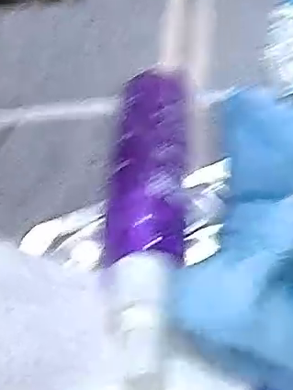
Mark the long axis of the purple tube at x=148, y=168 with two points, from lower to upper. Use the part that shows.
x=145, y=267 and x=158, y=70
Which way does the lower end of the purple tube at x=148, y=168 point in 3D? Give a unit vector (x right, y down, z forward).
[-0.03, 0.75, -0.66]
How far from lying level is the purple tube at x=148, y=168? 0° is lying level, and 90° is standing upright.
11°
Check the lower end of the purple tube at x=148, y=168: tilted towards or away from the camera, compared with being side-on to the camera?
towards
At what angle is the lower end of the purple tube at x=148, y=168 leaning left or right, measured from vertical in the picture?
4° left
